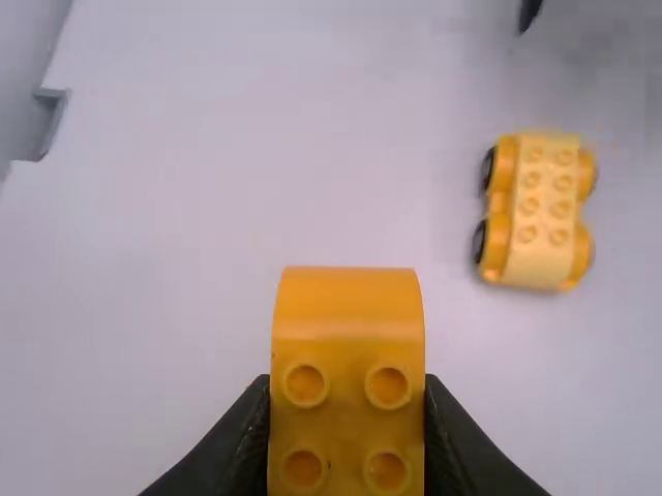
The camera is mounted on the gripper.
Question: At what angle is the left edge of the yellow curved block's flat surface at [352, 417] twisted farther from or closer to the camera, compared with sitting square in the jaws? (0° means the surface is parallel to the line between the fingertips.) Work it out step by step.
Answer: Normal (right, down, forward): (-0.04, -0.16, -0.99)
Line between the fingertips: (1.00, -0.01, -0.03)
Result: 1 deg farther from the camera

